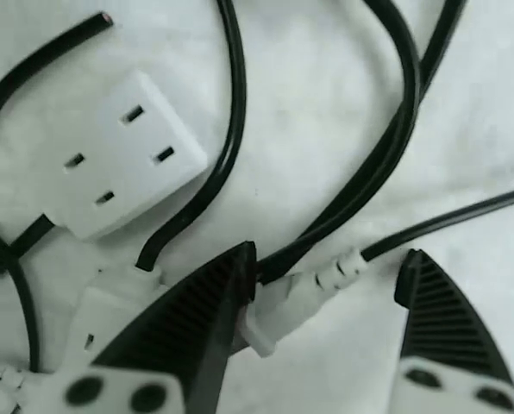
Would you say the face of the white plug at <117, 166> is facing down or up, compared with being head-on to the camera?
down
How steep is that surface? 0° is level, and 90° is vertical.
2 deg
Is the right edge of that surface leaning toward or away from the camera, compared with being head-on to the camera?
toward
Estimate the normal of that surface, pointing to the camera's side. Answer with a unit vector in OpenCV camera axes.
[-0.19, 0.33, -0.92]
